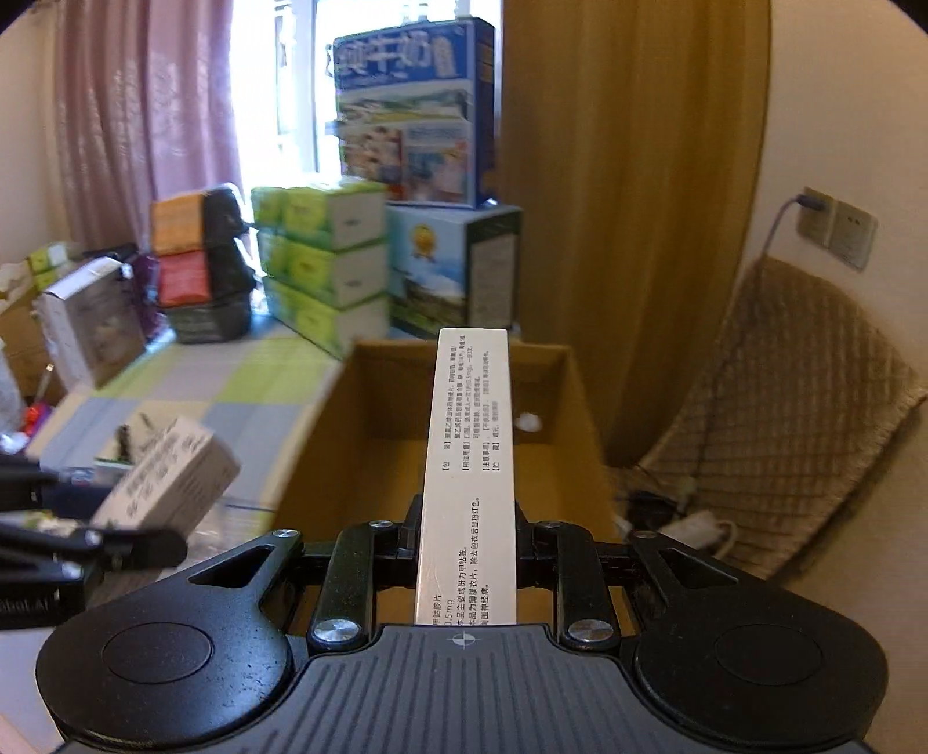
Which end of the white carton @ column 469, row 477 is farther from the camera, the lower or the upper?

the upper end

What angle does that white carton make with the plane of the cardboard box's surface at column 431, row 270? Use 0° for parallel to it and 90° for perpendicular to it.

50°

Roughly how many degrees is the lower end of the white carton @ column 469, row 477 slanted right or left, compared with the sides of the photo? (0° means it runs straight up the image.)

left by 1°

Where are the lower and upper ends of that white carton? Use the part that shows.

column 467, row 626 and column 470, row 328

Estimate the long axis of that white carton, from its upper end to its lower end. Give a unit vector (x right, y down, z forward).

x=-0.02, y=0.72, z=-0.69

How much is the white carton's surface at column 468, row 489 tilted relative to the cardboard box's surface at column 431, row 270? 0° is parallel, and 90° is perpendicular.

78°

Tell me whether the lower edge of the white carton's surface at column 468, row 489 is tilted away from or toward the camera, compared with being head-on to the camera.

toward the camera

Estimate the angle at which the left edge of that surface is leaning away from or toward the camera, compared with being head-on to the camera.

away from the camera by 1°

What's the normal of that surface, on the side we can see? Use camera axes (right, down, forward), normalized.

x=-0.02, y=-0.69, z=-0.72

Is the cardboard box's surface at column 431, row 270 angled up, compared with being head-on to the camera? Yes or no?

no

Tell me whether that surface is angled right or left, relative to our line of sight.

left

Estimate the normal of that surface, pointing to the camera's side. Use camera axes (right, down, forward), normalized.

x=-0.62, y=0.42, z=-0.66

